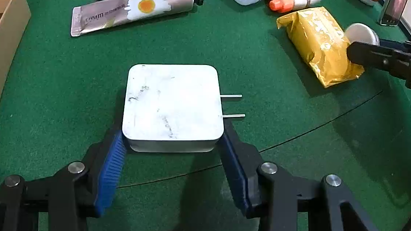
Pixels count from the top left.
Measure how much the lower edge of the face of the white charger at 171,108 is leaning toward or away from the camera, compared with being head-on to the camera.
Toward by 26 degrees
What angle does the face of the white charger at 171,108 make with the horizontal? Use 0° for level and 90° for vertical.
3 degrees
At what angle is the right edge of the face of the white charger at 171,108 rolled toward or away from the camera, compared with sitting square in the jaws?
0 degrees
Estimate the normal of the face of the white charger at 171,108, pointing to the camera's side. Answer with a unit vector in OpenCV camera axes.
[0.14, -0.41, -0.90]
